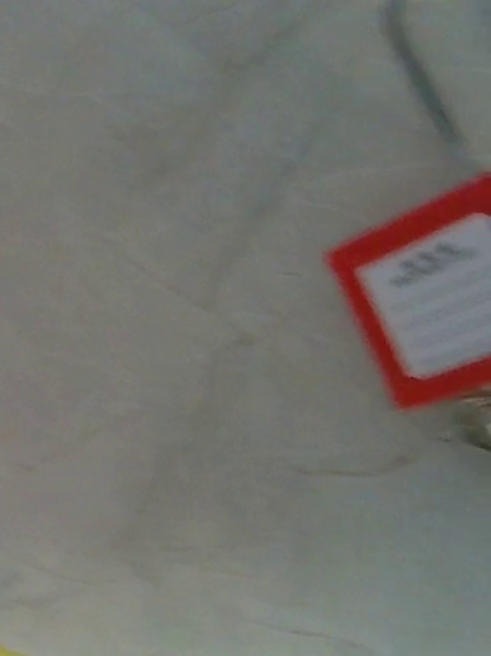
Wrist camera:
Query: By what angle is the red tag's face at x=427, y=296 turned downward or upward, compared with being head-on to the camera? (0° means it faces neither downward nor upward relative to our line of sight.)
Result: up by 2°
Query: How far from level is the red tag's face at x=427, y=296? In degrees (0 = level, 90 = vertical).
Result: 1°
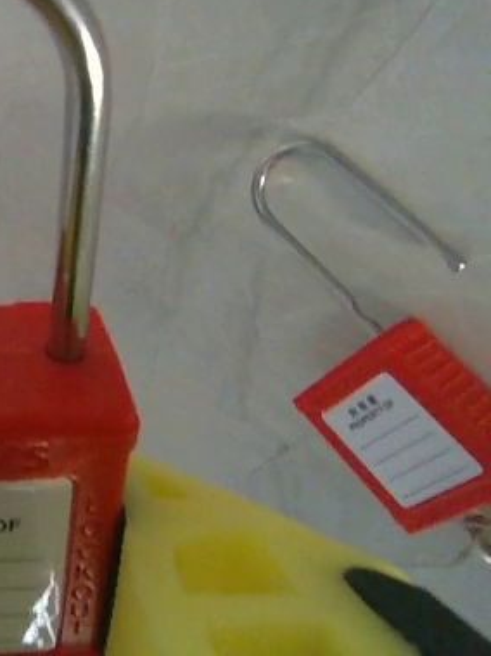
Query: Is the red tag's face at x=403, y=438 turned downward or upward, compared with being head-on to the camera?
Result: down
